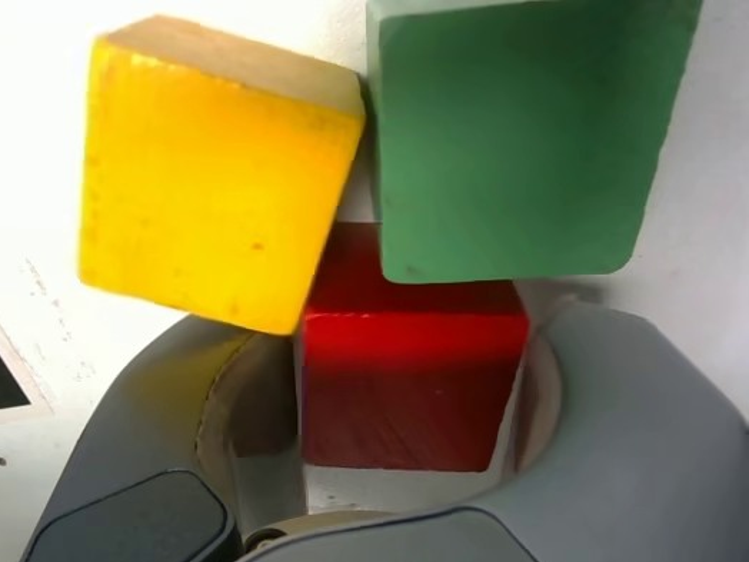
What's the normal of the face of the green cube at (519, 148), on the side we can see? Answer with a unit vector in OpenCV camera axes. [0.02, 0.47, -0.88]
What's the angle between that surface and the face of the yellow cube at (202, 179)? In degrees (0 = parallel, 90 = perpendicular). 3 degrees
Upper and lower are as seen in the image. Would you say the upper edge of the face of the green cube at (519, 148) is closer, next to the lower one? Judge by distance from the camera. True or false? True
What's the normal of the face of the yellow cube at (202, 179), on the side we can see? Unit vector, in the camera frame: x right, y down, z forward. [0.07, 0.45, -0.89]
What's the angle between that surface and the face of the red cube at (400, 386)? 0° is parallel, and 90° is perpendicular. 3 degrees
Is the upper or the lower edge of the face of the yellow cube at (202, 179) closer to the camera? Upper
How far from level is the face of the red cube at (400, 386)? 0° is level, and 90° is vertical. 4 degrees
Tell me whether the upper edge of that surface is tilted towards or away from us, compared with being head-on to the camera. Towards
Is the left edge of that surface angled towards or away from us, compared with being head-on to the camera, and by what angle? Towards by 6 degrees
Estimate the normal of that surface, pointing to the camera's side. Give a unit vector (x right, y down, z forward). [0.05, 0.41, -0.91]
